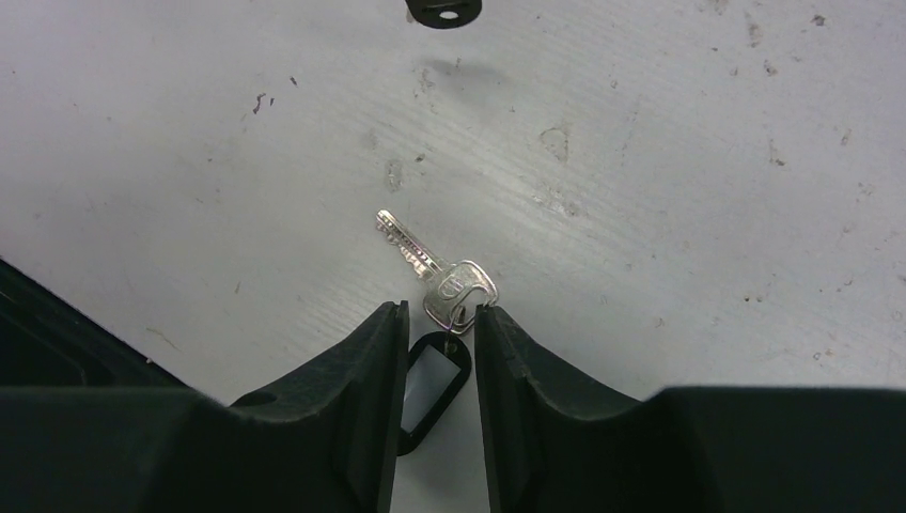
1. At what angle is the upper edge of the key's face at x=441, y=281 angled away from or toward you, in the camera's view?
1° away from me
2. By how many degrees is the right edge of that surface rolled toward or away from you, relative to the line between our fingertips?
8° toward me
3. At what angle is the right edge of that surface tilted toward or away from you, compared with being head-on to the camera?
9° toward me
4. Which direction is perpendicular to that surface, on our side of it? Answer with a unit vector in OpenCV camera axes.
[-0.13, -0.07, -0.99]
